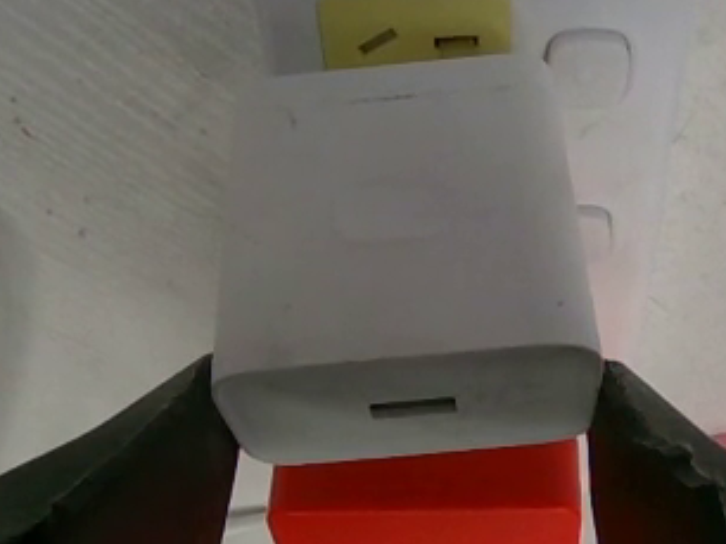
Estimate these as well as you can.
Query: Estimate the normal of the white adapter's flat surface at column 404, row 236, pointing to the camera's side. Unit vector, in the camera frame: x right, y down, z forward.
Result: x=-0.18, y=-0.54, z=-0.82
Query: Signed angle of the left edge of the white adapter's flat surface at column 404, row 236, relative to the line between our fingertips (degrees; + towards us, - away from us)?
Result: -6
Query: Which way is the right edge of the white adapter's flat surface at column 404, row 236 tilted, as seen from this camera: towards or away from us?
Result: Towards us
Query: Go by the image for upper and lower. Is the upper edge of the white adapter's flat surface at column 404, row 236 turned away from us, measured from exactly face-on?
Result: Yes
